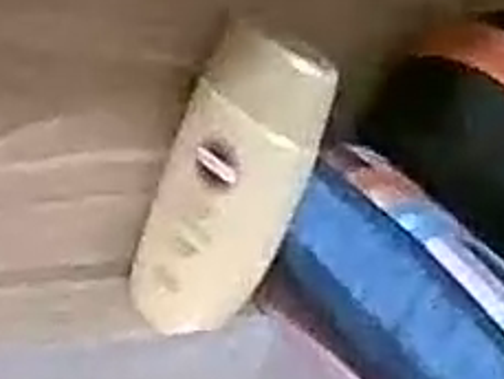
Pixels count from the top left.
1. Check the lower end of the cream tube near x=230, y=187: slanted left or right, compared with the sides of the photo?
Left.
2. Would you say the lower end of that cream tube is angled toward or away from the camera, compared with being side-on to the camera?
Away from the camera.
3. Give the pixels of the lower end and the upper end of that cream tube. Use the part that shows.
x=169, y=337 and x=284, y=37
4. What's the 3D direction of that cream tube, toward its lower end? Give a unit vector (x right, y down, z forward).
x=-0.39, y=0.87, z=0.32
